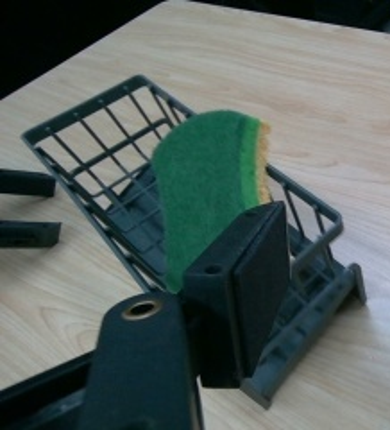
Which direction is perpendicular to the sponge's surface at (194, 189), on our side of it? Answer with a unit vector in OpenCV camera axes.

(-0.78, -0.08, -0.62)

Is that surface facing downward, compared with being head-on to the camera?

no

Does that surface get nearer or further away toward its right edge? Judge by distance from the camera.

nearer

